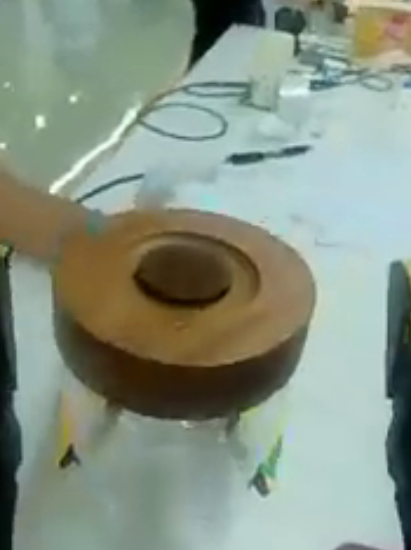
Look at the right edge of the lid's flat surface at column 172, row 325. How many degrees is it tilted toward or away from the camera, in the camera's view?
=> away by 5°
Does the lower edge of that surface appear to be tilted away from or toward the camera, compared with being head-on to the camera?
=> toward
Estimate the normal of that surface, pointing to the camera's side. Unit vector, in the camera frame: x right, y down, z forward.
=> [0.10, -0.75, -0.65]
